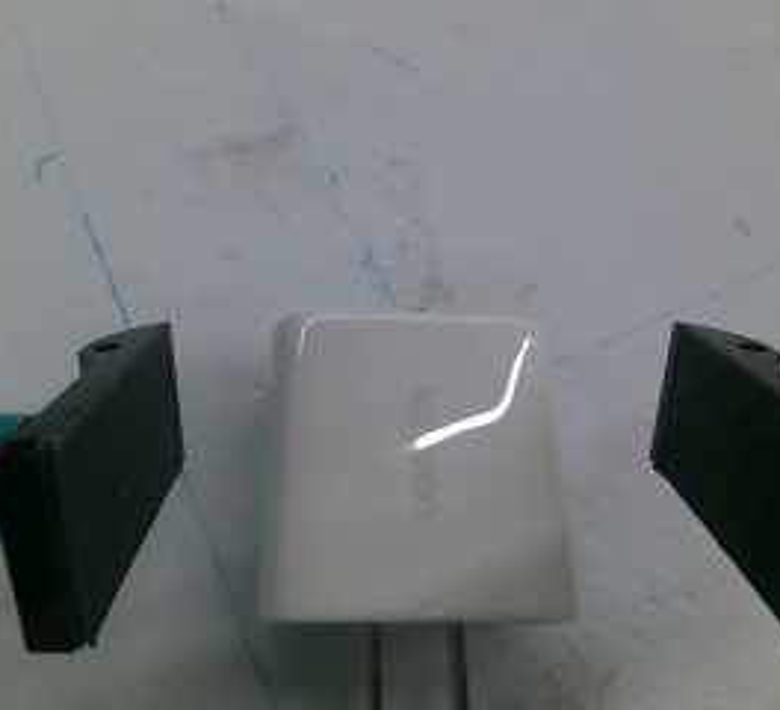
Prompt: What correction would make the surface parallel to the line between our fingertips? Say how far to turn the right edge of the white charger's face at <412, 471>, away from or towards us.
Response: turn it towards us by 5 degrees

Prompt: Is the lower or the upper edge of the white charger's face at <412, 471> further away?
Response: upper

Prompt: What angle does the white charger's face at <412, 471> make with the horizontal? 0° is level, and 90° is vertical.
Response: 2 degrees

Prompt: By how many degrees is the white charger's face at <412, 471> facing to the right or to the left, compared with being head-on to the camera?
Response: right by 10 degrees

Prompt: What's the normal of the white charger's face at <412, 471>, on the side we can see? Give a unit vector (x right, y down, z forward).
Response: (0.13, -0.44, -0.89)

